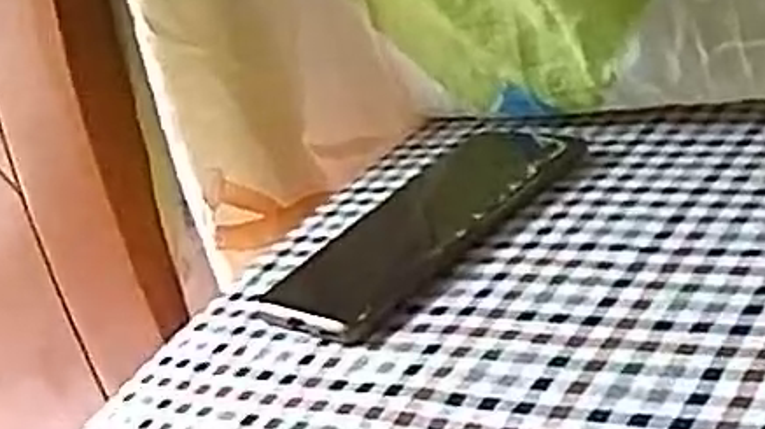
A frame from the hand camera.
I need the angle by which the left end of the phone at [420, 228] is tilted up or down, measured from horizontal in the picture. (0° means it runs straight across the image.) 37 deg down
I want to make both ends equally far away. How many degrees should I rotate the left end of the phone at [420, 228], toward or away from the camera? turn it 31 deg away from the camera
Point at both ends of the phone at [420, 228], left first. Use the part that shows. [279, 341] and [568, 122]
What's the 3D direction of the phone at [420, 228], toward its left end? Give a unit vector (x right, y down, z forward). (-0.73, 0.48, -0.49)
